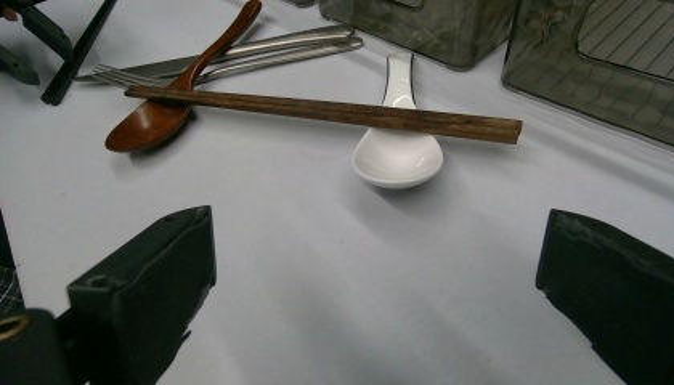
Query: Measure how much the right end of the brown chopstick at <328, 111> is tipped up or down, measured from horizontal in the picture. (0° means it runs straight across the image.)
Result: 6° down
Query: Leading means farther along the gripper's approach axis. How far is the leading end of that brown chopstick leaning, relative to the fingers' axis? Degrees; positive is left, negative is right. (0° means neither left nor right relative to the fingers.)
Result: 67
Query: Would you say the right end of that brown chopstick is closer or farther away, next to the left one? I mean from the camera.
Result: closer
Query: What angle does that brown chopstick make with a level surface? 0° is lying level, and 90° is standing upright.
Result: 1°
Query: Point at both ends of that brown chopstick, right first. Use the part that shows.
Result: <520, 132> and <125, 89>
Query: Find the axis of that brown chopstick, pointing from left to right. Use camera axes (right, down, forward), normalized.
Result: x=0.91, y=0.18, z=-0.36
